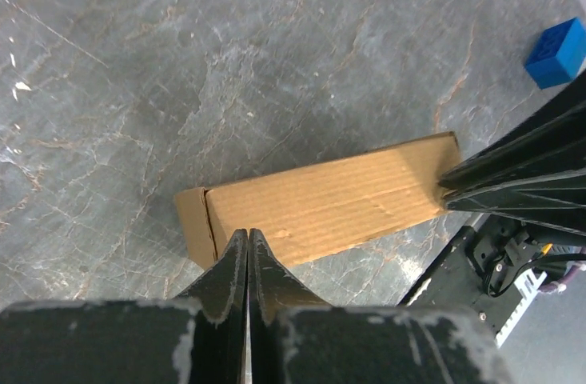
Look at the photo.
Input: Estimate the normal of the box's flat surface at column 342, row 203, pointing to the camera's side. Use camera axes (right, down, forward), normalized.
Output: (0.44, -0.17, -0.88)
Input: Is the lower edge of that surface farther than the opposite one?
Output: No.
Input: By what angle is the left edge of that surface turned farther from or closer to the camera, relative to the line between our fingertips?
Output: 20° closer to the camera.
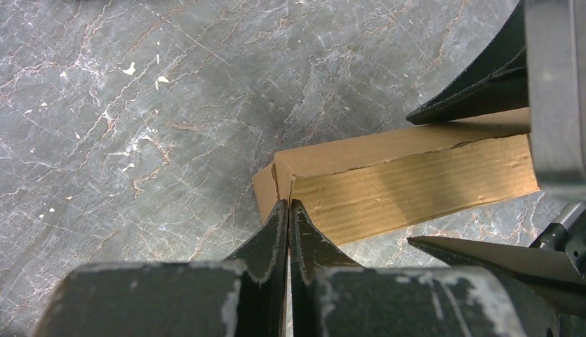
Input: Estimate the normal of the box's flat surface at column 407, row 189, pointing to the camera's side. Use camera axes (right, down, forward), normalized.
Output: (0.22, 0.09, -0.97)
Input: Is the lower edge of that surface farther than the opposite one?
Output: Yes.
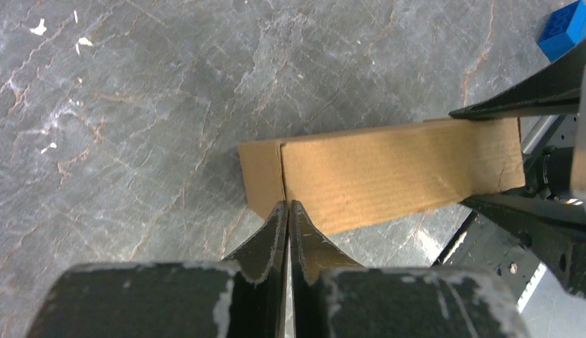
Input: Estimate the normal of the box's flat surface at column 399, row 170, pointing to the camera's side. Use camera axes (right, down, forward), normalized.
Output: (0.35, -0.05, -0.93)
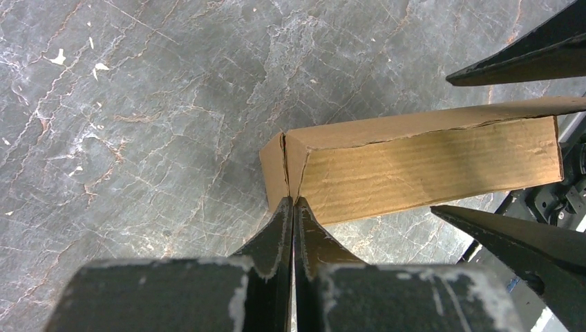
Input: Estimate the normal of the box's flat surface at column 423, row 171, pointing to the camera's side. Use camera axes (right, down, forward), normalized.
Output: (0.19, -0.05, -0.98)
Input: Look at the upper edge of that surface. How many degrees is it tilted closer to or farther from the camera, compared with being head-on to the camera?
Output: 2° farther from the camera.
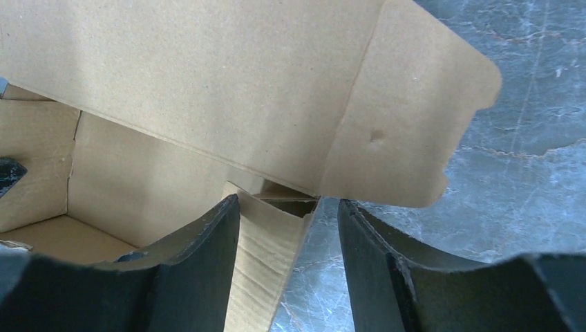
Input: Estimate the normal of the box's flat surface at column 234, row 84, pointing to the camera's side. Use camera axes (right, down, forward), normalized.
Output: (-0.21, 0.25, -0.95)
